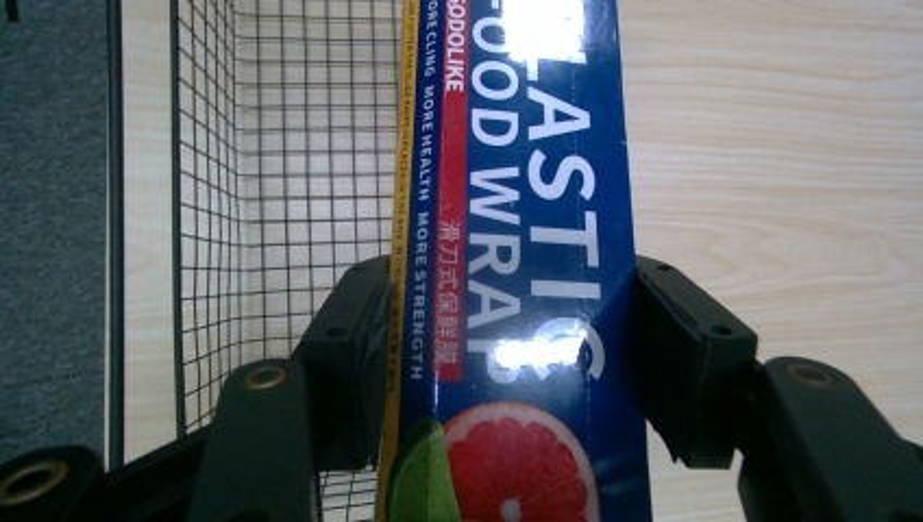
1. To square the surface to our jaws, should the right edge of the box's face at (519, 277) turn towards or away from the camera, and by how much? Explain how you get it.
Normal (right, down, forward): [0.19, -0.26, -0.95]
Line between the fingertips: [1.00, 0.00, 0.00]
Result: turn it 11° towards the camera
